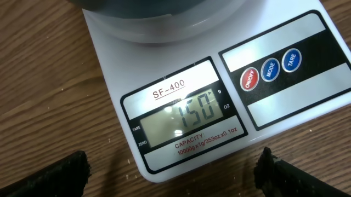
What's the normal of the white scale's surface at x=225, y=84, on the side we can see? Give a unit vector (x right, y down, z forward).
x=-0.12, y=-0.12, z=-0.99
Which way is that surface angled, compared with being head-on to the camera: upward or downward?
up
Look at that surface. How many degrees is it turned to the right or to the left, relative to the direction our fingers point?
8 degrees left
